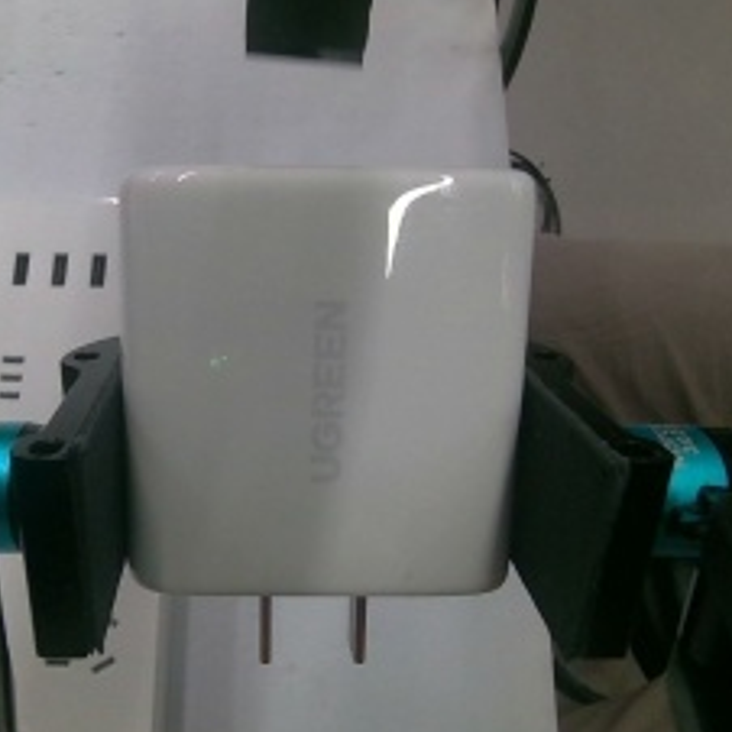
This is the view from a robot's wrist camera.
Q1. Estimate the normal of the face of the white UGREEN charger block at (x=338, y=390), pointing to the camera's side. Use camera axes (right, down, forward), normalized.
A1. (0.16, 0.15, -0.97)

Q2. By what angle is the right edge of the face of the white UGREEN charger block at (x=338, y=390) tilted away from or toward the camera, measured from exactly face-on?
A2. 7 degrees away from the camera

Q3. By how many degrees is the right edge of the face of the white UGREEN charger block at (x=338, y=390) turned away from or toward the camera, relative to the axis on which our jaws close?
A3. 0 degrees

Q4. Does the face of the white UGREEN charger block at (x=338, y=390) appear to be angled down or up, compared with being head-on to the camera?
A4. Down

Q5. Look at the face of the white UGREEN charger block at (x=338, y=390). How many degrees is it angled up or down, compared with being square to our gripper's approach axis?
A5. 7 degrees up

